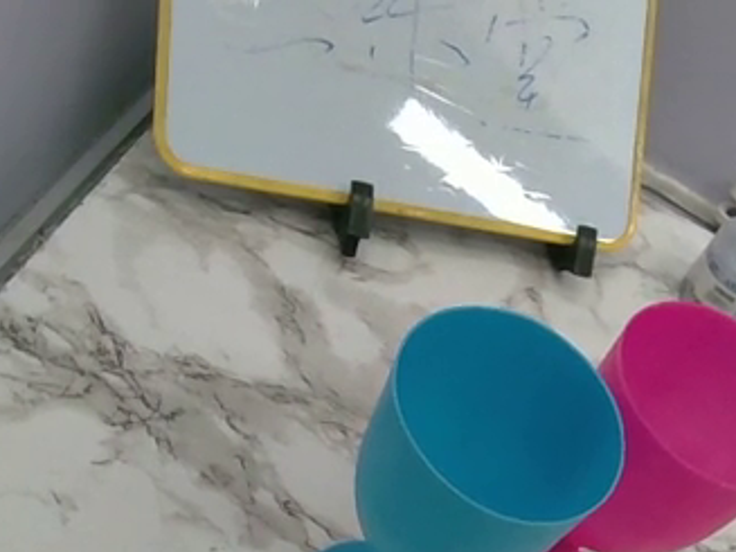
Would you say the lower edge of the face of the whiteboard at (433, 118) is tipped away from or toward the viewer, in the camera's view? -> Toward the viewer.
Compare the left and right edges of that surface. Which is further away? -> The right edge.
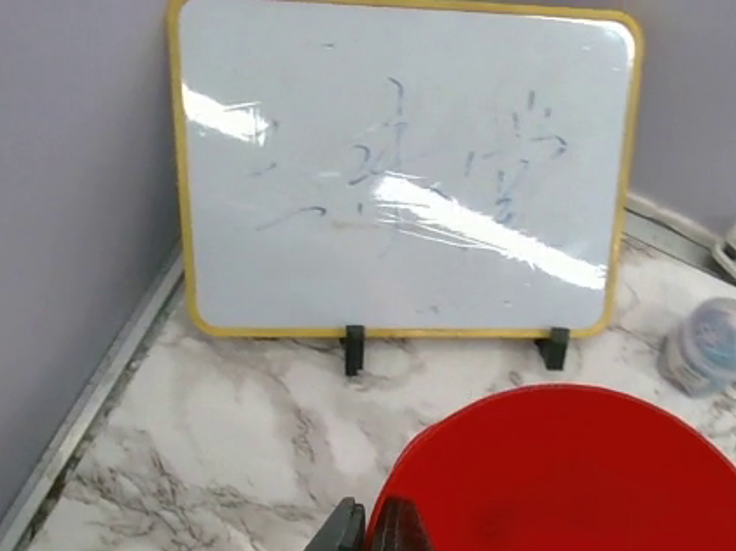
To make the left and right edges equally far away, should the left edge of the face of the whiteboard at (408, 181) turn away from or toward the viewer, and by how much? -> Turn it away from the viewer by 6°.
